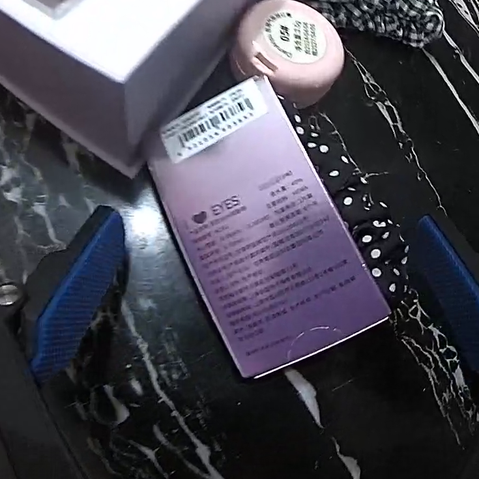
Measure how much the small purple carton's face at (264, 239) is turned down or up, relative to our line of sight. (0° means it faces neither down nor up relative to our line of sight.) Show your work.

Normal (right, down, forward): (-0.24, 0.00, -0.97)
Result: 0°.

